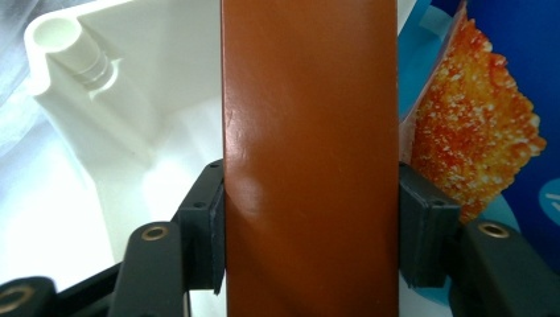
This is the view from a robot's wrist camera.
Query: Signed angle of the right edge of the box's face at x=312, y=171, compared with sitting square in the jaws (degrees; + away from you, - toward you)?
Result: 0
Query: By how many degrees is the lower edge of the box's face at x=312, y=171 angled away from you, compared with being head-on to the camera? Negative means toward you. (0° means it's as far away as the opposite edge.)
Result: 3
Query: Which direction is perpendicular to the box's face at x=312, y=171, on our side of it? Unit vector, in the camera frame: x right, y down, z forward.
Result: x=0.01, y=0.02, z=-1.00
